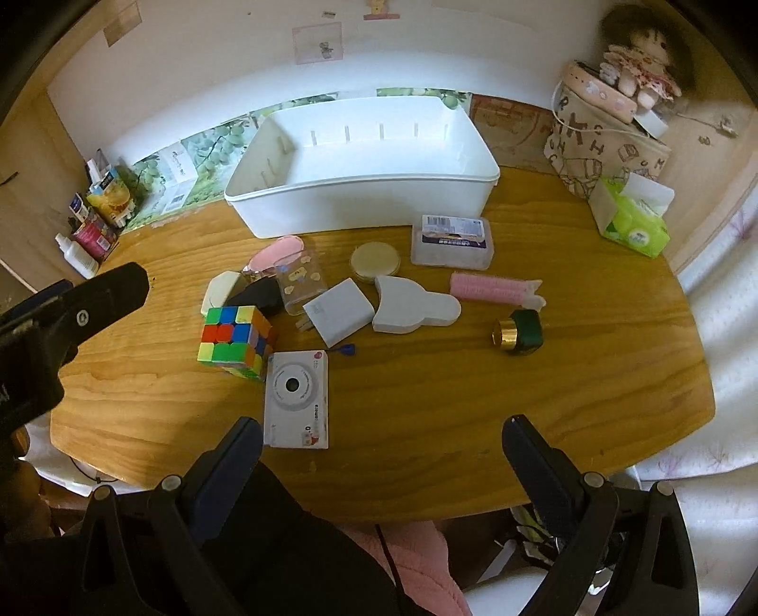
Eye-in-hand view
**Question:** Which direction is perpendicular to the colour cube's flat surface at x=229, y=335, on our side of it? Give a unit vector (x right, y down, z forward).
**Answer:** (-0.04, -0.47, -0.88)

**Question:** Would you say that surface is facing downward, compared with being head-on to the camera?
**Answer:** no

